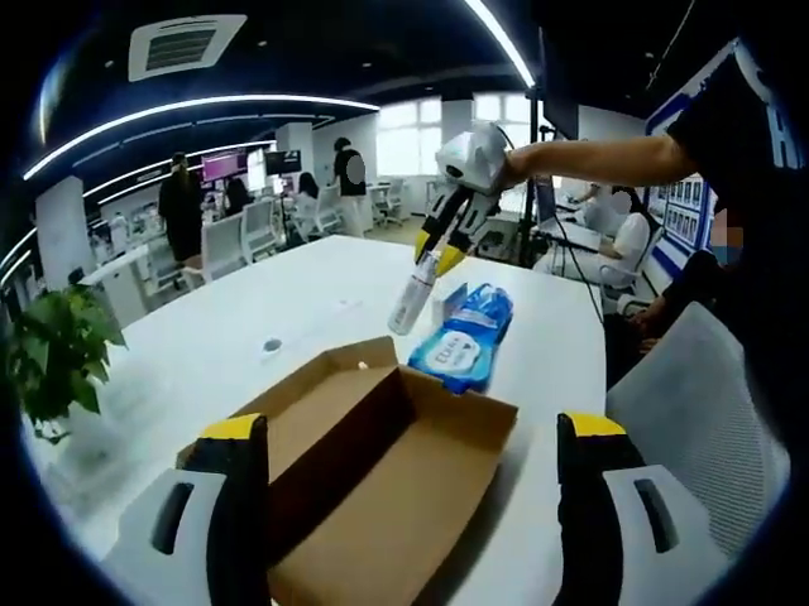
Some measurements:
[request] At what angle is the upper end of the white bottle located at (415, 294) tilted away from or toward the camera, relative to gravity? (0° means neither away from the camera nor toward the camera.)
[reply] Away by 16°
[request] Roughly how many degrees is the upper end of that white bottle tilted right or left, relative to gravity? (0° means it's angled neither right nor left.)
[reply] Right by 27°
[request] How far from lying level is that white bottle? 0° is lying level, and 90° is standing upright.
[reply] 59°
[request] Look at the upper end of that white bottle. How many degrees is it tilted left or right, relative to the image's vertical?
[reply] Right by 26°
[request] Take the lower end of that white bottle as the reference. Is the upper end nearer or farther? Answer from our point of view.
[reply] Nearer
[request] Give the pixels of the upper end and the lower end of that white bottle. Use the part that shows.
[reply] (434, 256) and (396, 333)
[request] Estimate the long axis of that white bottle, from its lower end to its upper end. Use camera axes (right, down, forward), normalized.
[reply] (0.42, -0.88, -0.21)
